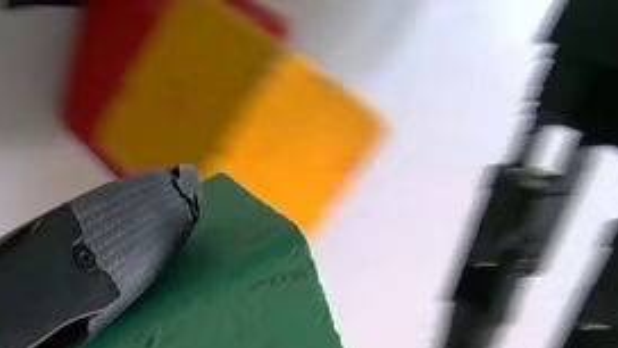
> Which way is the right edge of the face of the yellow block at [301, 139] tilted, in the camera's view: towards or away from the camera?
Away
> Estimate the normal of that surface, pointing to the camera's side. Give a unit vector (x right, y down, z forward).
[0.56, 0.39, -0.73]
